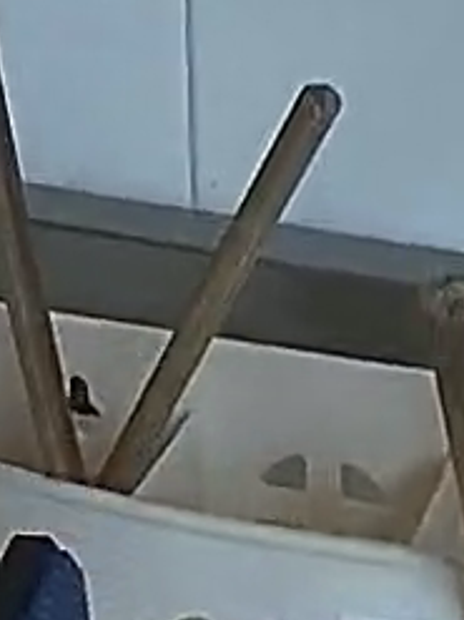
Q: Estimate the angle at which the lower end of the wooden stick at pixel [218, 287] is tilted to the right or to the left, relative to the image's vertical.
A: To the left by 28 deg
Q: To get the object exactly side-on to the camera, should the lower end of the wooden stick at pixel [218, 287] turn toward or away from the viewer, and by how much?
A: Turn it toward the viewer by 35 deg
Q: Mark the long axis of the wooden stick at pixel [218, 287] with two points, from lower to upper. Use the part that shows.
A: [112, 491] and [326, 84]
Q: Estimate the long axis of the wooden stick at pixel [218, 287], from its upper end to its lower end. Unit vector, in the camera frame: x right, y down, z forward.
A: [-0.39, 0.72, 0.57]
